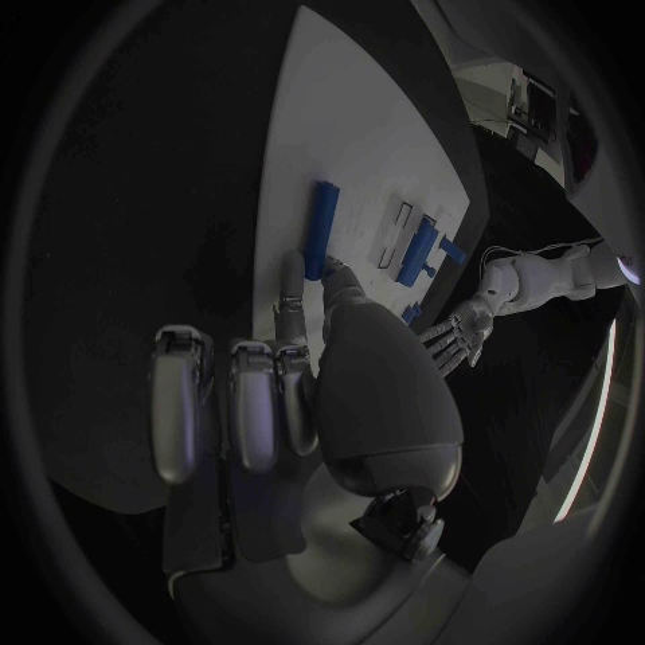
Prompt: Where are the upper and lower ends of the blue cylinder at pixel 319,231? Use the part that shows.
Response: 329,182 and 309,280

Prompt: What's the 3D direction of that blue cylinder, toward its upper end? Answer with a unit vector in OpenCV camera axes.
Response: (0.24, -0.75, -0.62)

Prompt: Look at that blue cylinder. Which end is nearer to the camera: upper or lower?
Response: the upper end

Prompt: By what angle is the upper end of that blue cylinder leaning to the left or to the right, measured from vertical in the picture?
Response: to the right by 11 degrees

